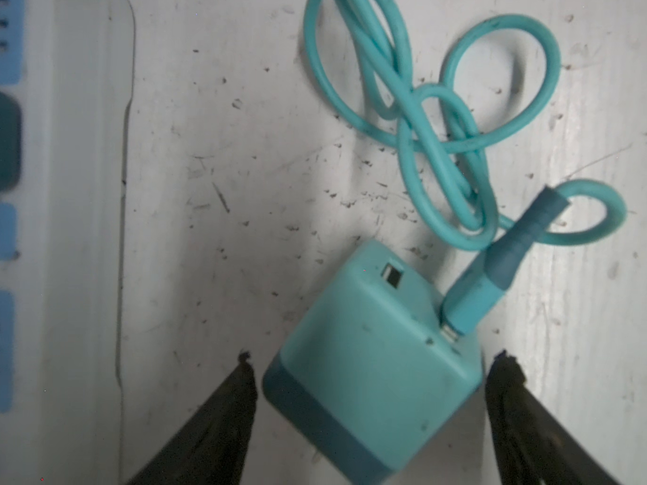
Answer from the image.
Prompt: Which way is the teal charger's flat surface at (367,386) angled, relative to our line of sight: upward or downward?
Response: Downward.

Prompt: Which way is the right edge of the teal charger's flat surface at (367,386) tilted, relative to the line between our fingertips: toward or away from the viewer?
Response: Toward the viewer.

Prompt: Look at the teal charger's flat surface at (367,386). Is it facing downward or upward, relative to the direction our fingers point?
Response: Upward.

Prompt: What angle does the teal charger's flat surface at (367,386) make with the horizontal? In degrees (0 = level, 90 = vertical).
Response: 4°.

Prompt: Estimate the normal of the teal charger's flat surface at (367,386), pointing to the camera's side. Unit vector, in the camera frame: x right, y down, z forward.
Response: (-0.29, 0.21, -0.93)

